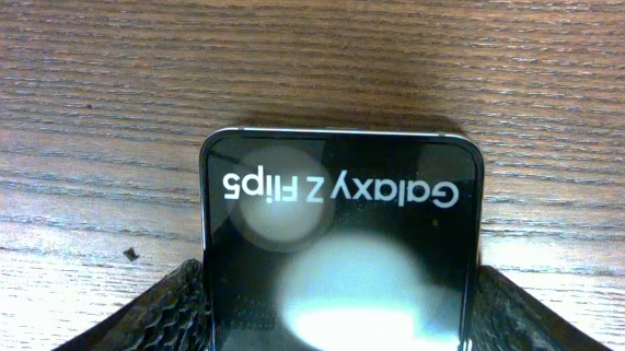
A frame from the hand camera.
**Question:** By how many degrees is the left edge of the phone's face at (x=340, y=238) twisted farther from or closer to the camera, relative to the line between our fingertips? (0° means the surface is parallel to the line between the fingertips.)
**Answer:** 0 degrees.

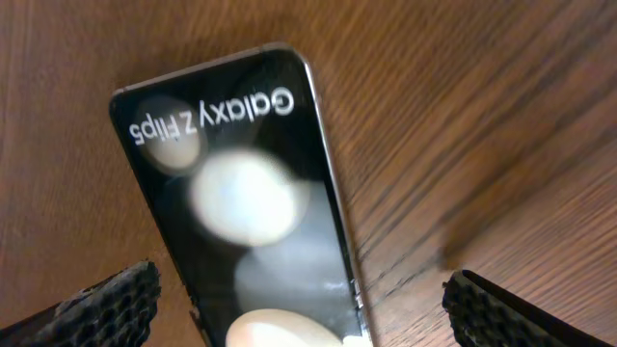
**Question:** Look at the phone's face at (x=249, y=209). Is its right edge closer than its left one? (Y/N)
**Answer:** Y

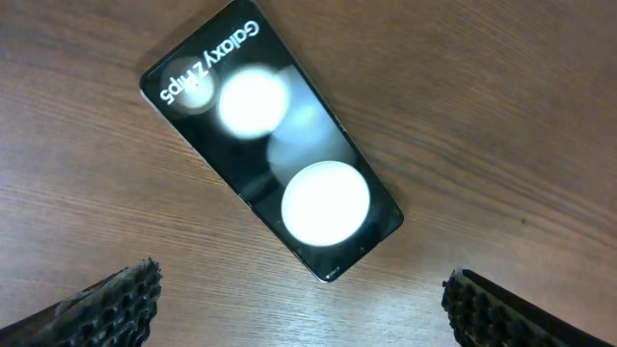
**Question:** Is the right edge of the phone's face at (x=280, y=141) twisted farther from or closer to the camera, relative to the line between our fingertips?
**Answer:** Farther.

